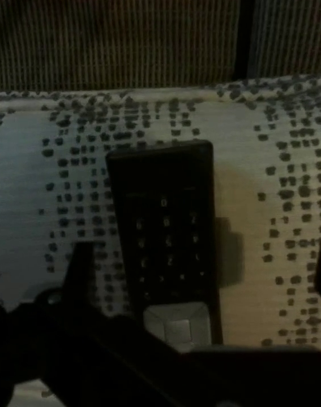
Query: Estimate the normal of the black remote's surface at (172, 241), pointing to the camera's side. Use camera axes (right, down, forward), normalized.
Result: x=-0.05, y=0.30, z=-0.95
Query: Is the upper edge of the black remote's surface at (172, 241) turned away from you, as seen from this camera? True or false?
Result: False.
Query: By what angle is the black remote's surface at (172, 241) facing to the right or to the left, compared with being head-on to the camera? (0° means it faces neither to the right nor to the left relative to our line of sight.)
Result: 2 deg to the left.
